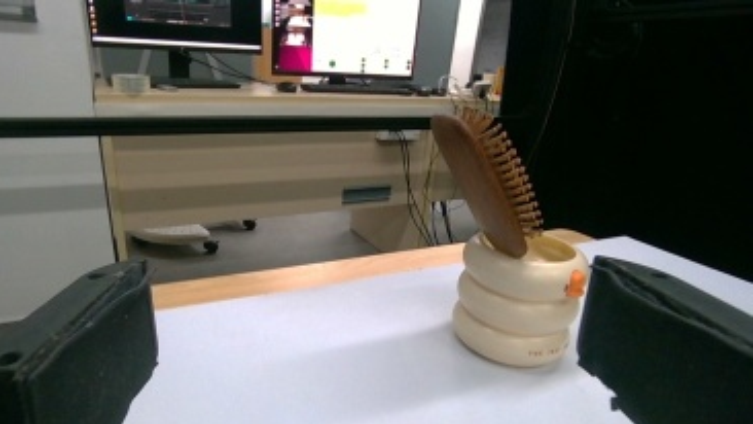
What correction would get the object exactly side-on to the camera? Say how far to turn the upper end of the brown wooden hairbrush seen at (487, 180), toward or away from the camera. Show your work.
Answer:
Ends: upper (451, 107); lower (523, 255)
Axis, lower to upper (right, down, forward): (-0.49, -0.81, -0.32)
Result: turn it away from the camera by 22 deg
